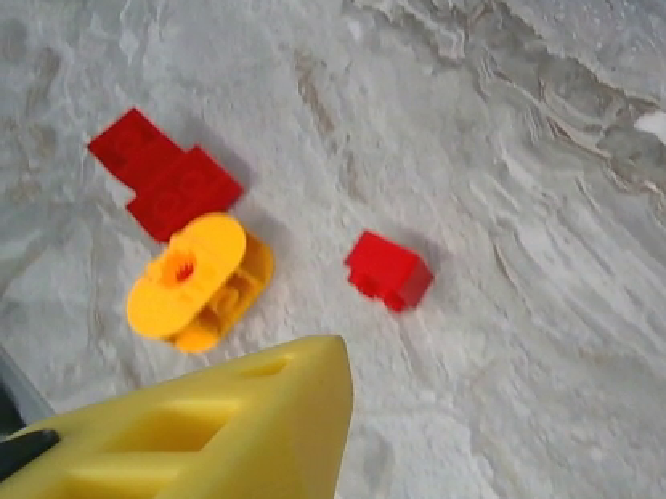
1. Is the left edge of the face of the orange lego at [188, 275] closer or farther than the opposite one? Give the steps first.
Normal (right, down, forward): (-0.33, -0.37, -0.87)
Result: Farther
